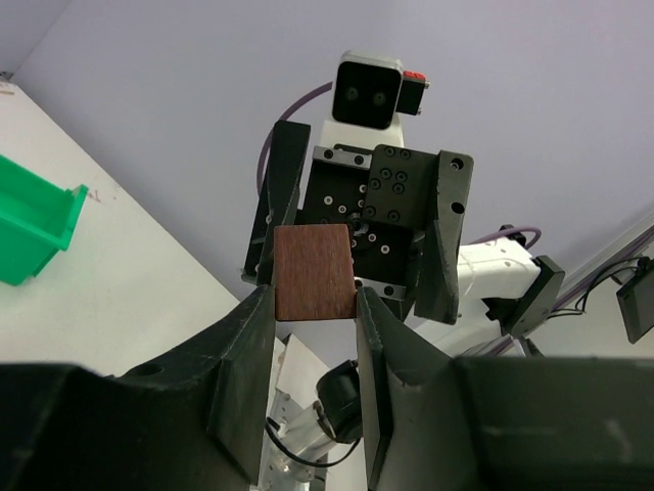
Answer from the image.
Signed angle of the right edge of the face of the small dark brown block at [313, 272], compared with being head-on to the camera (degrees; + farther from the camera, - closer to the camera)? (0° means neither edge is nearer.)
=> 0
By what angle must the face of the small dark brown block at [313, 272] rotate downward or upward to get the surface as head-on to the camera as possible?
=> turn it 15° down
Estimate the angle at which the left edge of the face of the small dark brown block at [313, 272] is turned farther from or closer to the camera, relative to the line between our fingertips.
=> 1° closer
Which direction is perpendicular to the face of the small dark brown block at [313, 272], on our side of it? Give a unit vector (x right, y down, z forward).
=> [0.03, -0.33, -0.94]
